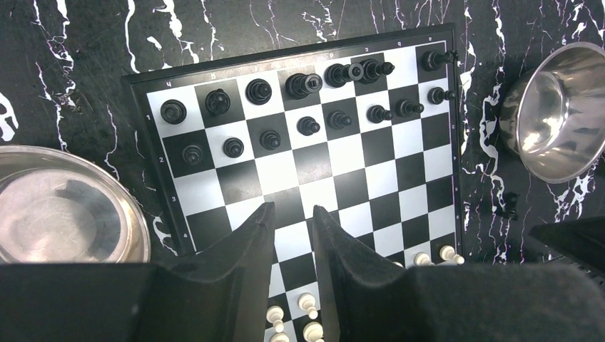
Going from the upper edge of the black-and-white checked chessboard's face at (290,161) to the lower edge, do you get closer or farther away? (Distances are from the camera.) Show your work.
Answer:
Normal (right, down, forward): (0.30, 0.20, -0.93)
Result: farther away
